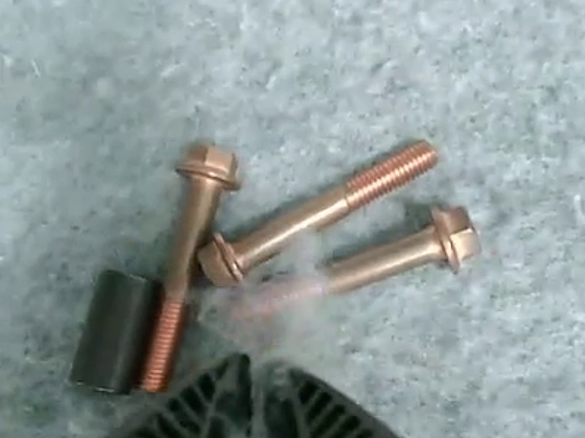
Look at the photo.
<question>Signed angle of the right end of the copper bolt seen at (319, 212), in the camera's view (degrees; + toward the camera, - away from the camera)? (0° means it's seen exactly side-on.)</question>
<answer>-2</answer>
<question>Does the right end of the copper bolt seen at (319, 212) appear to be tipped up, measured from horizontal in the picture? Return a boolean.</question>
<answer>true</answer>
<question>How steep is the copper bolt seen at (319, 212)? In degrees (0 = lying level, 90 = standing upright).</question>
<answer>0°</answer>
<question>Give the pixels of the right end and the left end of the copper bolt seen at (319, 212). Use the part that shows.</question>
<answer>(435, 149) and (205, 274)</answer>
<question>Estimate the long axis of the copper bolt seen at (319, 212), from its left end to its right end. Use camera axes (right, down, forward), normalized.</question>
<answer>(0.88, -0.48, -0.01)</answer>
